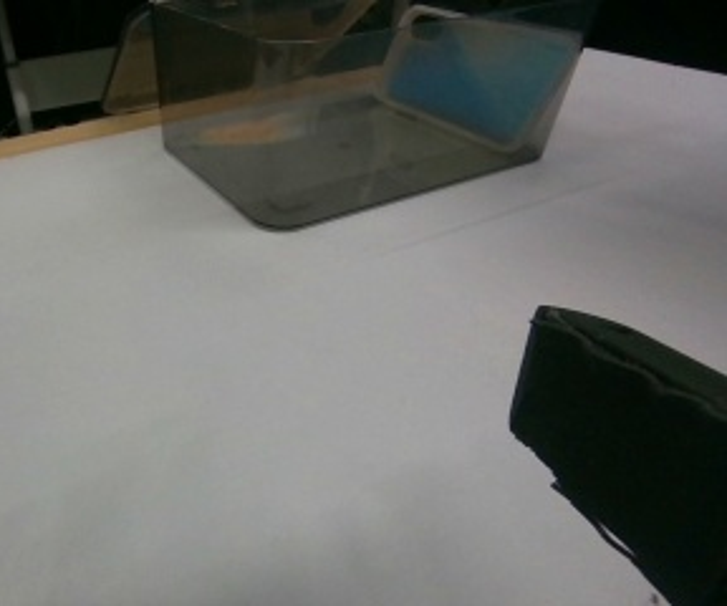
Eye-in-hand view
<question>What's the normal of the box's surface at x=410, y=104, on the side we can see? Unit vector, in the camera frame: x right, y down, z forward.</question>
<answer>[0.61, 0.55, -0.57]</answer>
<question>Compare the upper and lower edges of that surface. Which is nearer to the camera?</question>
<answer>the upper edge</answer>
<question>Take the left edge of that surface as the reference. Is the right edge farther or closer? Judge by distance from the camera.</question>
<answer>farther</answer>
